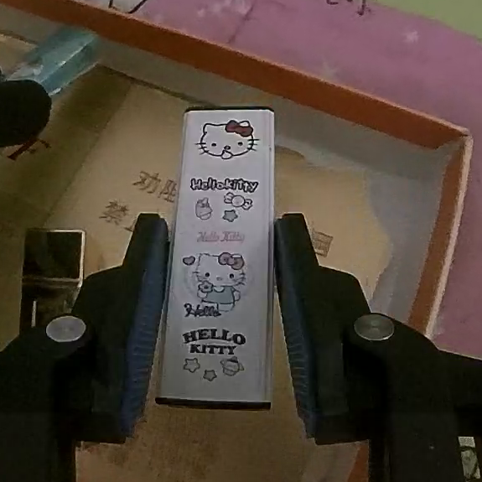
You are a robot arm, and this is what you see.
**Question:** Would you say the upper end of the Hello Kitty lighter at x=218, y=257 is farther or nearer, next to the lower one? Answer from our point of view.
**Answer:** farther

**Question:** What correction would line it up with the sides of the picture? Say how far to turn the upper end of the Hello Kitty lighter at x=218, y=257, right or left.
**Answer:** turn it 4° left

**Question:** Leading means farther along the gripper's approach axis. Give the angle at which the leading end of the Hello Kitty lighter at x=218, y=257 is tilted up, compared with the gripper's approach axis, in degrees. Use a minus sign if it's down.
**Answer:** 38

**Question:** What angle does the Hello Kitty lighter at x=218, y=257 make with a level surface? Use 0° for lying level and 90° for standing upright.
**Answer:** 3°

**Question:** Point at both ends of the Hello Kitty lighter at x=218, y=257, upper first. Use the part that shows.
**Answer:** x=230, y=106 and x=207, y=406

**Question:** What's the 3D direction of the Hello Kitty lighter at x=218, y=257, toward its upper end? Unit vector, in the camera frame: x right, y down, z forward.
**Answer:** (0.05, -0.93, 0.35)

